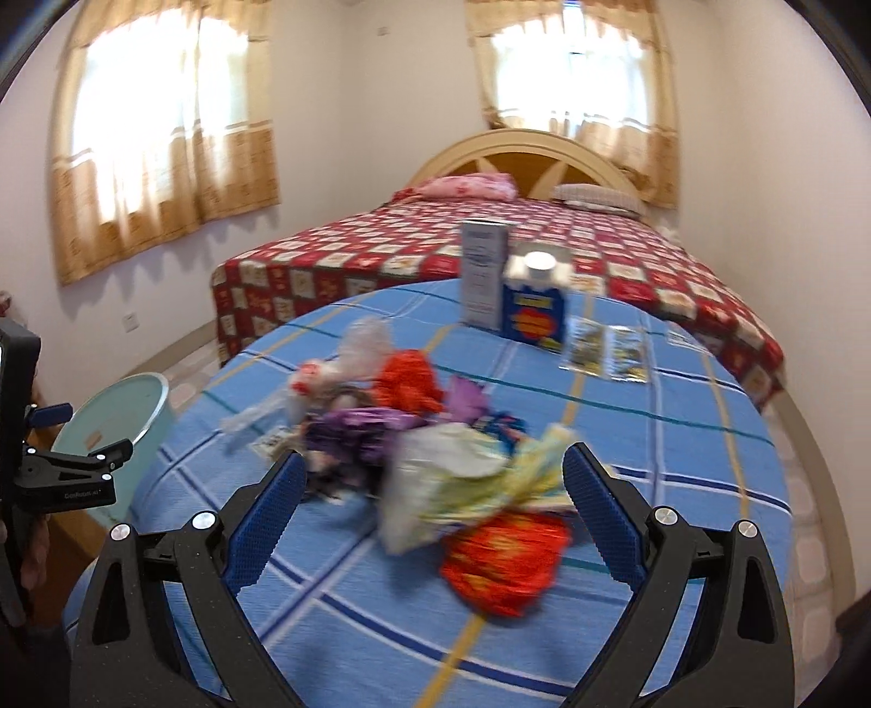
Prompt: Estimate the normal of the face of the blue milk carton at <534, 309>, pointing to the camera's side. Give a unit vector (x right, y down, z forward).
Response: (-0.40, 0.46, -0.80)

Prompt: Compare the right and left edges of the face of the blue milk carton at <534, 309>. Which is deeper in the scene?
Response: The left edge

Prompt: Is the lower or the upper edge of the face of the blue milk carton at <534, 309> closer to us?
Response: The upper edge

